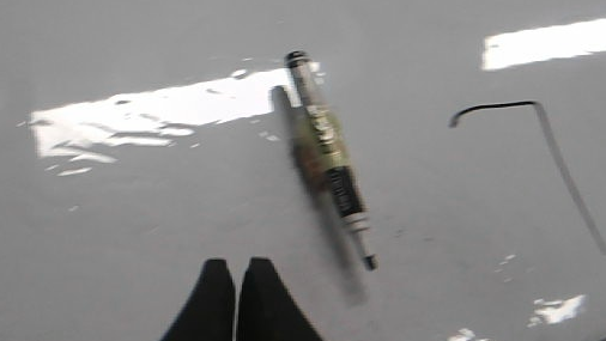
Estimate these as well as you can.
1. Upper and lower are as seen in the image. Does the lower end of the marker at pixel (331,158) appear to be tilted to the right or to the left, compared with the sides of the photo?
right
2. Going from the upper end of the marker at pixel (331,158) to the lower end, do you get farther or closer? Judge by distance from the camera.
closer
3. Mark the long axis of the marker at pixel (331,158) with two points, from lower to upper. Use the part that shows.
(371,270) and (293,51)
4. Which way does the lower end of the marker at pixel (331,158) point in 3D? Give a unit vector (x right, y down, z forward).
x=0.30, y=0.91, z=-0.29
